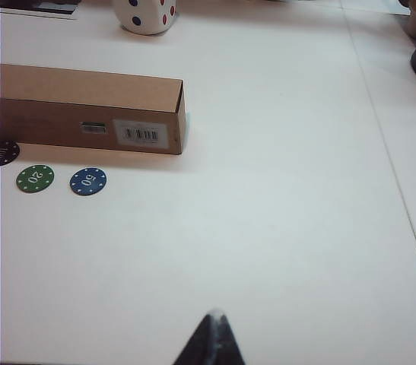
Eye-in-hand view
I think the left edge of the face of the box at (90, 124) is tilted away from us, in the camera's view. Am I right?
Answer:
yes
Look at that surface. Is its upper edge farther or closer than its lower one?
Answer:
closer
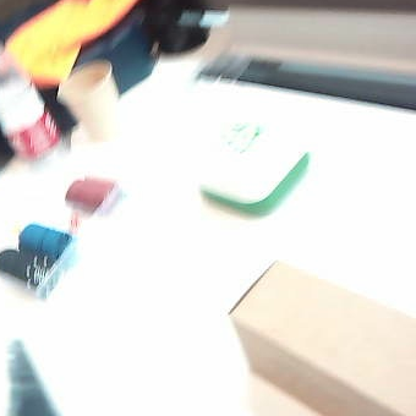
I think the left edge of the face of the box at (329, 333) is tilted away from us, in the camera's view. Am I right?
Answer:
yes
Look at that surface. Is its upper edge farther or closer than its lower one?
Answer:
farther
